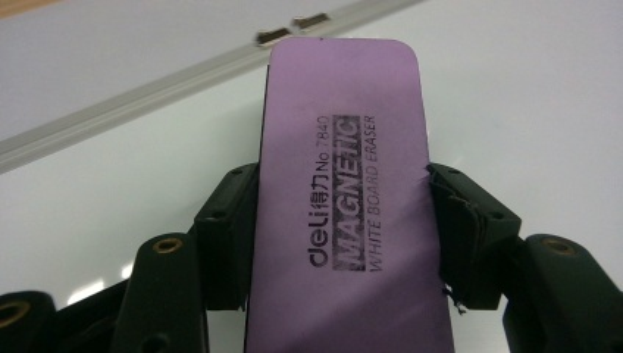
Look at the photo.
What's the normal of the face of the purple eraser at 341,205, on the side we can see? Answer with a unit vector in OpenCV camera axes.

(0.03, -0.37, -0.93)

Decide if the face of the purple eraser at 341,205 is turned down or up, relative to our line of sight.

Up

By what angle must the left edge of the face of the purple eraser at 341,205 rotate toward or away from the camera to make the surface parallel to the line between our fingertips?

Turn it 2° away from the camera

